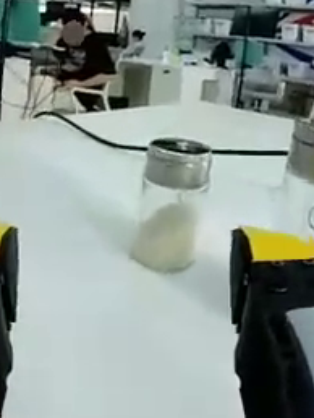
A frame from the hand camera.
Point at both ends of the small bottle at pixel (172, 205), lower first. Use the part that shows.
(160, 271) and (182, 139)
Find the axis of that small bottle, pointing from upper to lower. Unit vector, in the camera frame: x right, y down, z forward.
[-0.13, 0.90, 0.41]
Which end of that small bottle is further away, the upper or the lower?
lower
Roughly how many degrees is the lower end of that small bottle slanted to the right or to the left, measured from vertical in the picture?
left by 10°
